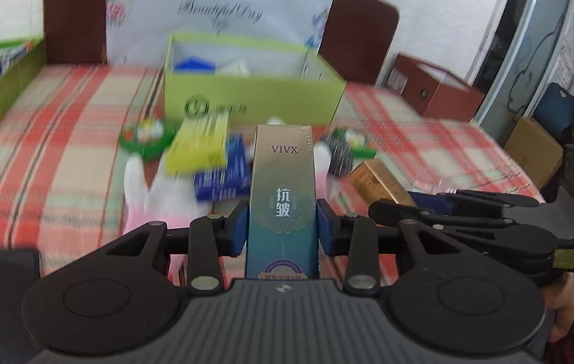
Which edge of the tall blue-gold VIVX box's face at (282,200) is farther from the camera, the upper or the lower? The upper edge.
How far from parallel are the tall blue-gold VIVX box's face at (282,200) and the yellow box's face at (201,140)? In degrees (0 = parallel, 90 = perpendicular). 25°.
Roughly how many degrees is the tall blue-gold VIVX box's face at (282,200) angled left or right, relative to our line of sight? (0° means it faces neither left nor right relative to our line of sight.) Right by 1°.
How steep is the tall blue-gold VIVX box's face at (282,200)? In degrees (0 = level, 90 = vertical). 18°.
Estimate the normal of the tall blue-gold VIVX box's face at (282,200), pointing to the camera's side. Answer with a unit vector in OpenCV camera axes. x=0.03, y=-0.53, z=-0.85
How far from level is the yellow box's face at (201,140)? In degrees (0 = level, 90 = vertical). 22°.
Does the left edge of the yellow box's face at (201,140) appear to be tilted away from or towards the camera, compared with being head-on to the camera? Away from the camera.
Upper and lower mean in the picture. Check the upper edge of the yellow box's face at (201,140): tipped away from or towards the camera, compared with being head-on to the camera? Away from the camera.
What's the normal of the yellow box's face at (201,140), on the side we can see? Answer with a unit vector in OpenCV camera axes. x=-0.07, y=-0.82, z=-0.56
